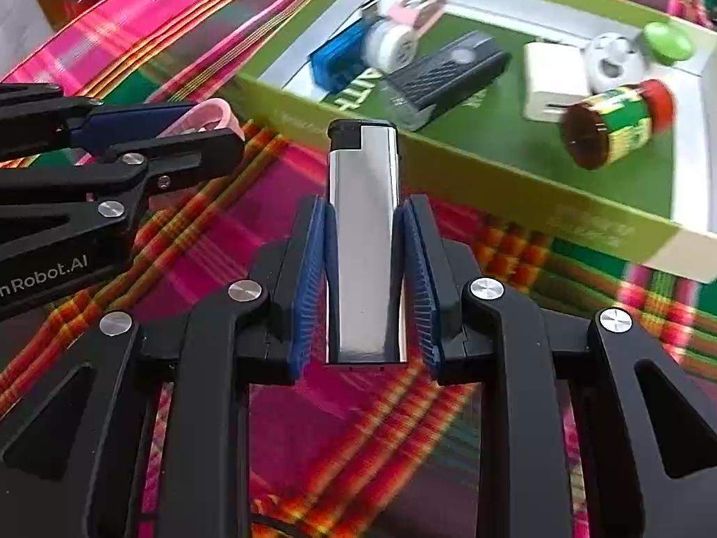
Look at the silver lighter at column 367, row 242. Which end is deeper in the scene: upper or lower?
Upper.

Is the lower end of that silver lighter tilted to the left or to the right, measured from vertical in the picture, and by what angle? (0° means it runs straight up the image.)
1 degree right.

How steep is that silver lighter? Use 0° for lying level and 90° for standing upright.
8 degrees.

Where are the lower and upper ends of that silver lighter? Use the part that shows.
column 369, row 365 and column 365, row 119

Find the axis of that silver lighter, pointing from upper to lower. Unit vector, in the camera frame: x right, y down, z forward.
[0.01, 0.97, -0.25]

